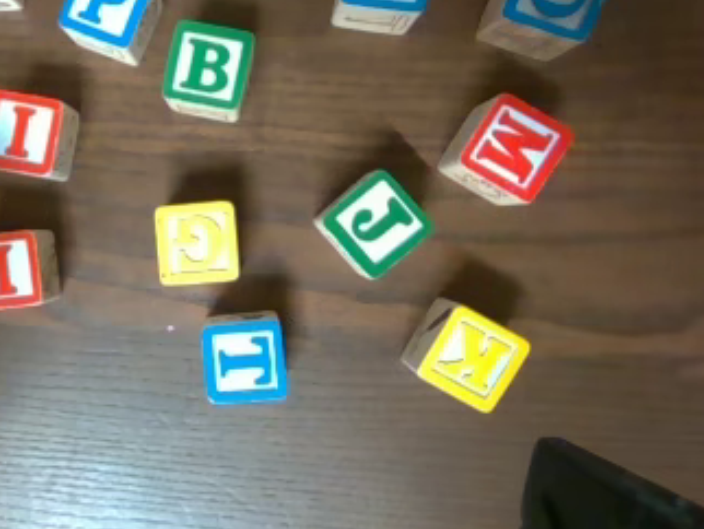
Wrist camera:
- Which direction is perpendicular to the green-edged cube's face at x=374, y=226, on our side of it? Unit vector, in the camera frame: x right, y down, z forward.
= [0.11, 0.05, -0.99]
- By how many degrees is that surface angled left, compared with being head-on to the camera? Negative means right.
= -8
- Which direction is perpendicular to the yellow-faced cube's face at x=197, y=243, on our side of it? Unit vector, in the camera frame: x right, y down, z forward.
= [0.13, 0.06, -0.99]
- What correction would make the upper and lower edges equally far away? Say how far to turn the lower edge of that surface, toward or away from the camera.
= turn it toward the camera by 2°
